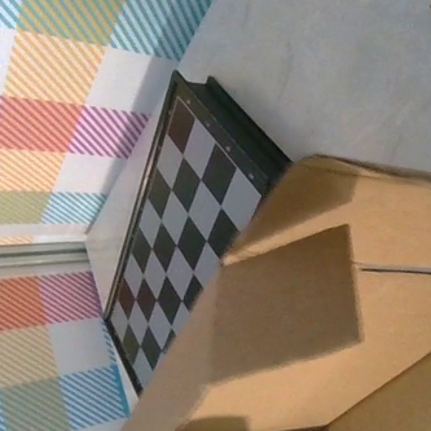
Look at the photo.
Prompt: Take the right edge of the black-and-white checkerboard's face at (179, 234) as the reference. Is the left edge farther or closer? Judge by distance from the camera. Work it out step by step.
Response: Normal (right, down, forward): (-0.83, 0.02, -0.55)
Result: farther

